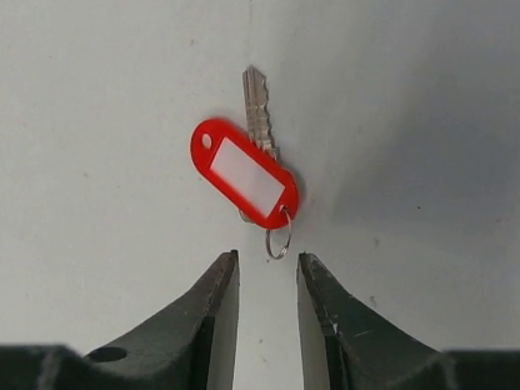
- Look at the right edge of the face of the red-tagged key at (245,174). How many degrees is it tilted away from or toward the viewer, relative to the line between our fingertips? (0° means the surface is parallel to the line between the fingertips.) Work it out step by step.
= Normal (right, down, forward): x=-0.54, y=0.11, z=-0.84
Line between the fingertips: x=1.00, y=-0.01, z=-0.03
Result: toward the viewer by 31°
